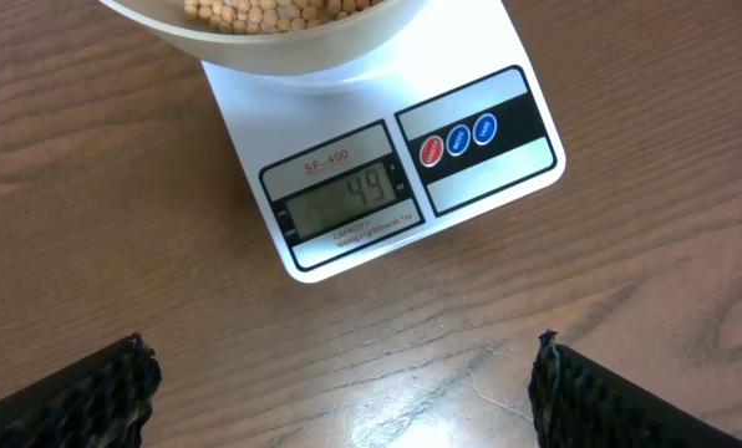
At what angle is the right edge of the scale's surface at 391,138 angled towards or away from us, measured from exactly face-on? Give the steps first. Normal (right, down, forward): (0.07, 0.02, -1.00)
Result: Away by 7°
